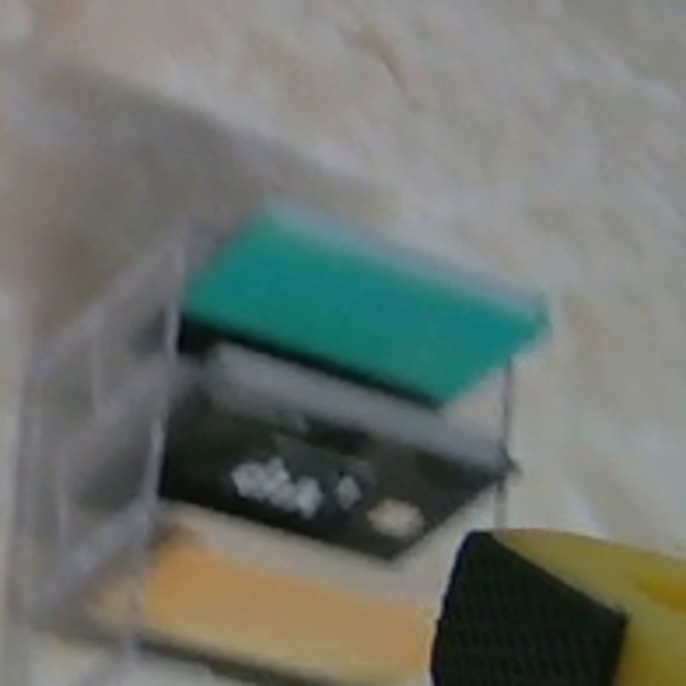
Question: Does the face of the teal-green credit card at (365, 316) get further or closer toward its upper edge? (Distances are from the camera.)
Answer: Closer

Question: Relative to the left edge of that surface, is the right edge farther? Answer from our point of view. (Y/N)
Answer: Y

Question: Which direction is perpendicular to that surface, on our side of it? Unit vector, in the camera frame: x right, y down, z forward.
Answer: [0.29, 0.74, -0.61]

